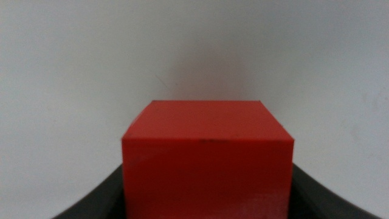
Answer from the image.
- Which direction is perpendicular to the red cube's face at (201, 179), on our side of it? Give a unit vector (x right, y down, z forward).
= [0.06, 0.26, -0.96]
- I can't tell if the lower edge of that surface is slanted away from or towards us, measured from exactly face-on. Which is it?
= away from us
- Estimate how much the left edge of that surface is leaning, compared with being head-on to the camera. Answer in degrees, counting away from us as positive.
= -5
